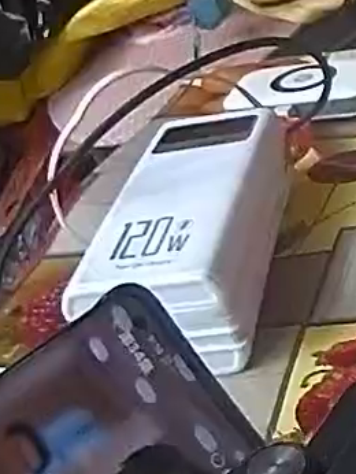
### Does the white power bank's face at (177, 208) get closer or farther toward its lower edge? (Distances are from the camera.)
closer

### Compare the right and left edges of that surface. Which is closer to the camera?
right

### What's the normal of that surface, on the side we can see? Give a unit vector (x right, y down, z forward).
x=-0.29, y=-0.85, z=-0.44

